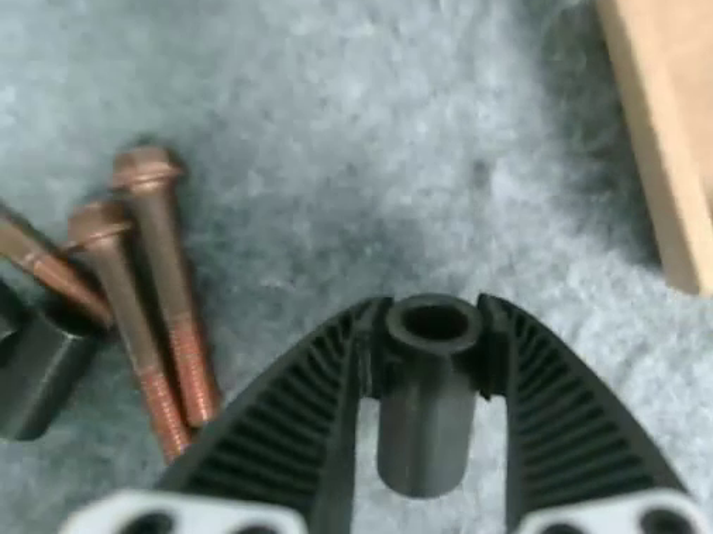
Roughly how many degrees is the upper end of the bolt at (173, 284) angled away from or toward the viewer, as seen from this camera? 2° toward
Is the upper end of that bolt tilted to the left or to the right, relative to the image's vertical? left
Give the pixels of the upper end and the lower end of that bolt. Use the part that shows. (139, 147) and (207, 423)
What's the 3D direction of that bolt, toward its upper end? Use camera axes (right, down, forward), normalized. x=-0.24, y=-0.97, z=-0.07
